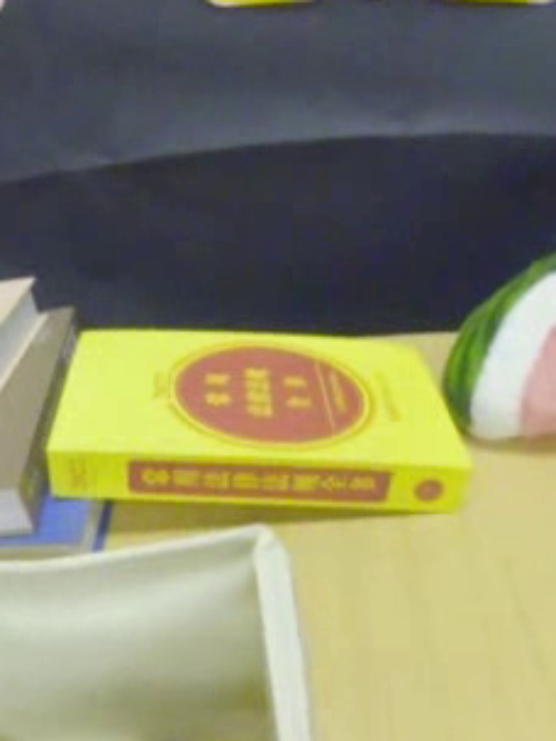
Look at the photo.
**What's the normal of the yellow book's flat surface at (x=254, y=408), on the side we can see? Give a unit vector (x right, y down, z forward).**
[0.10, -0.86, -0.50]

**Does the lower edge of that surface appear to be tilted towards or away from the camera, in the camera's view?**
towards the camera

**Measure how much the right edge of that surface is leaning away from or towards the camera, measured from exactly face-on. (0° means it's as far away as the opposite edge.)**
9° away from the camera

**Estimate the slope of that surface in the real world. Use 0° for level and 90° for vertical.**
8°

